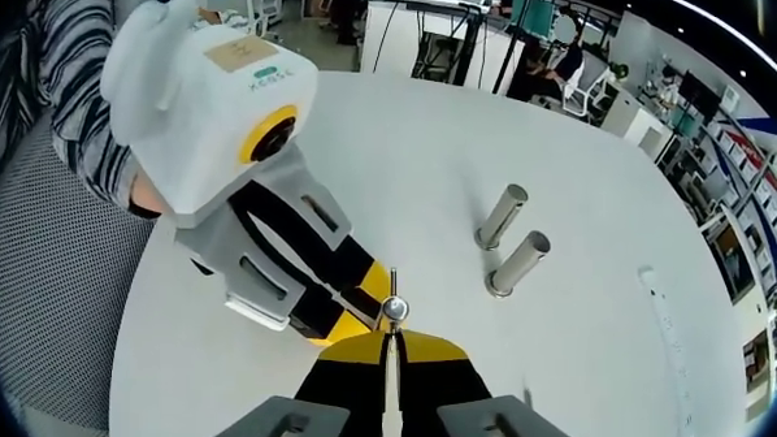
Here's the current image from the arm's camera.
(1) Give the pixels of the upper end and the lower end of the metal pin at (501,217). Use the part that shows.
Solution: (521,186) and (480,247)
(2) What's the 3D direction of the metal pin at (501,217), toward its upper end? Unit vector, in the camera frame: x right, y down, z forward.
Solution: x=0.18, y=-0.65, z=-0.74
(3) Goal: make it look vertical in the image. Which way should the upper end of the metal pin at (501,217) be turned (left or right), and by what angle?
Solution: Turn it 34 degrees left
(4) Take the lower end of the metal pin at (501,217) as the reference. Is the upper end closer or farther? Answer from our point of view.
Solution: Closer
